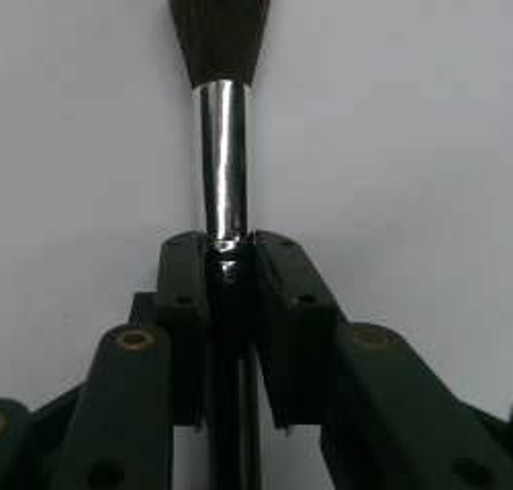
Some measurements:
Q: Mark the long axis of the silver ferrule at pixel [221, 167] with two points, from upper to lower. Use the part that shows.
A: [218, 80] and [224, 250]
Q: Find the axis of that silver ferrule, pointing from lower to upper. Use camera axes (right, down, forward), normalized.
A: x=-0.03, y=-1.00, z=-0.03
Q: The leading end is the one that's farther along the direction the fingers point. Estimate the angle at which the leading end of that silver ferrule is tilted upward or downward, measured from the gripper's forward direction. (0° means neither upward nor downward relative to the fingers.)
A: 74 deg up
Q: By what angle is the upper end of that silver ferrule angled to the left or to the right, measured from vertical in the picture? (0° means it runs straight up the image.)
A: 2 deg left
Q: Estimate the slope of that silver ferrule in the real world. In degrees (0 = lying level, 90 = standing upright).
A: 4 deg
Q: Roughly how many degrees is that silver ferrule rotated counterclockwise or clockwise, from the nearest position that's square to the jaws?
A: 2 deg CCW
